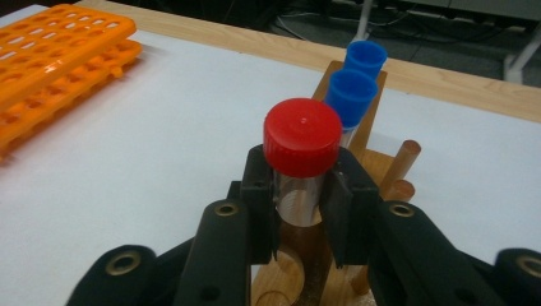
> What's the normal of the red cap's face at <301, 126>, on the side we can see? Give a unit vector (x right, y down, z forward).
x=-0.07, y=-0.61, z=-0.79
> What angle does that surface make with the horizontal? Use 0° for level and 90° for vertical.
4 degrees.
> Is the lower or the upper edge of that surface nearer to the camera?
The lower edge.
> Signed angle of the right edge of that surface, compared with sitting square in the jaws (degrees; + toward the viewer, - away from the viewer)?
5
